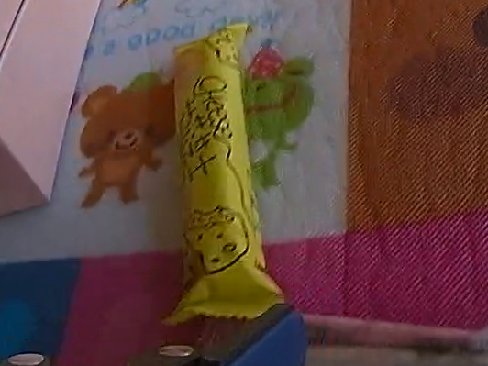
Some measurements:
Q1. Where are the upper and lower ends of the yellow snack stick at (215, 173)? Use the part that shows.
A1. (206, 26) and (232, 320)

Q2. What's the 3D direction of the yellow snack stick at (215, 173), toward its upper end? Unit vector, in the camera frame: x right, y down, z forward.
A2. [-0.10, -0.76, 0.64]

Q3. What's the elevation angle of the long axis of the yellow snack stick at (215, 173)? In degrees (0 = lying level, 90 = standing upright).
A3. 3 degrees.

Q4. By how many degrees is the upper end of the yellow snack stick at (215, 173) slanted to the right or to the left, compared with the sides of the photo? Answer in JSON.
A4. {"direction": "left", "degrees": 5}

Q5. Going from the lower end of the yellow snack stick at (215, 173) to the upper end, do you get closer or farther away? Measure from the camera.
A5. Farther away.

